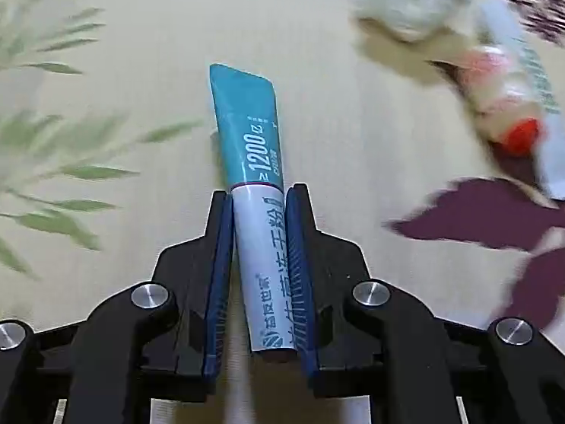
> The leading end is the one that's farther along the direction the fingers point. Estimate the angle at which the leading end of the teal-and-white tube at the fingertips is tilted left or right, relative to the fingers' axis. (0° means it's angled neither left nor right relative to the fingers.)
left by 6°
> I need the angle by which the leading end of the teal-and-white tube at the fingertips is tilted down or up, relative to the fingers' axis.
up by 24°
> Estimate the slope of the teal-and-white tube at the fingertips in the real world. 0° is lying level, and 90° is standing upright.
10°
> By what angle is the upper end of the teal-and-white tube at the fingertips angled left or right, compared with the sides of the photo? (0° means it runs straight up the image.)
left by 7°
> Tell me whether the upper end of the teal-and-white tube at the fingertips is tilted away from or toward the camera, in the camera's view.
away
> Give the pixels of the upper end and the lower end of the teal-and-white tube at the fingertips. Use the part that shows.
<239, 61> and <273, 351>
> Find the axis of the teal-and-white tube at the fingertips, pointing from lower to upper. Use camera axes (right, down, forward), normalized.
(-0.13, -0.81, 0.57)
